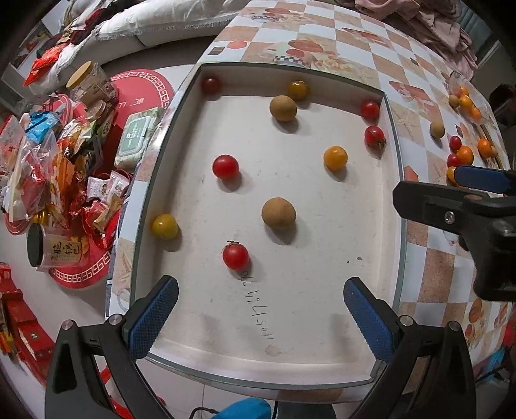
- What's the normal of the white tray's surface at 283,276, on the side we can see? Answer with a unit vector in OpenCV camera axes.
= [-0.02, -0.23, -0.97]
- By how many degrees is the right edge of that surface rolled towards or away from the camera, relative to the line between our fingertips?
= 2° towards the camera
